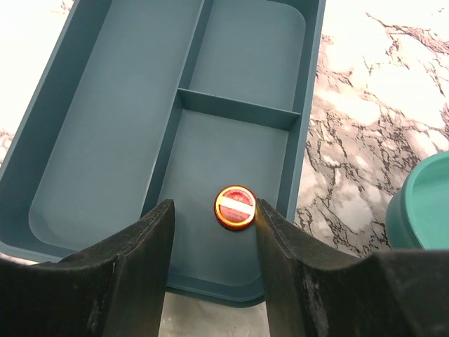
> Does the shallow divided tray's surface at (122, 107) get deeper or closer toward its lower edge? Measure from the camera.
closer
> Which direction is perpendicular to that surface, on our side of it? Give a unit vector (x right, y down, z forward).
(0.03, -0.26, -0.96)
